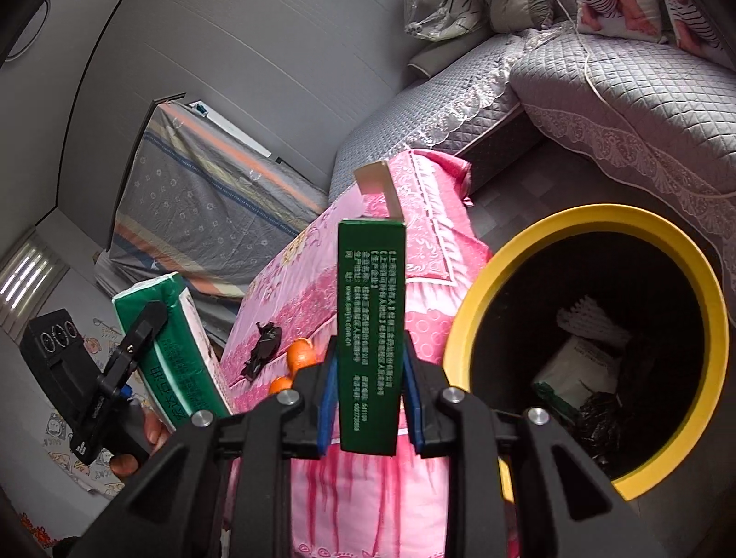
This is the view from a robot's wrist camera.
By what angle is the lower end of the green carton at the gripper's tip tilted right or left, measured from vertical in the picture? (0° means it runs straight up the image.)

1° left.

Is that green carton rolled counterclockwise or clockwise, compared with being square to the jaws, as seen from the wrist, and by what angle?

1° clockwise.

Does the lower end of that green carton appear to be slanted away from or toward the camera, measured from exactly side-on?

Away.

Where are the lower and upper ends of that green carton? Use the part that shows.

(367, 456) and (372, 217)

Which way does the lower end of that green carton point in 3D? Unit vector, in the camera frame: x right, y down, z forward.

[-0.02, 0.99, 0.11]

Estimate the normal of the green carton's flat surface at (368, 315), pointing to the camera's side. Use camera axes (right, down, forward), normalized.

[-0.11, 0.11, -0.99]

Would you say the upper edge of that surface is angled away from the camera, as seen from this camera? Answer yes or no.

No.

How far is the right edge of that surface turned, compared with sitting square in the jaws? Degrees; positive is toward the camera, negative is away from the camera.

7

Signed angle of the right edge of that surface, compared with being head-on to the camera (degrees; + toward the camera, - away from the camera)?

7

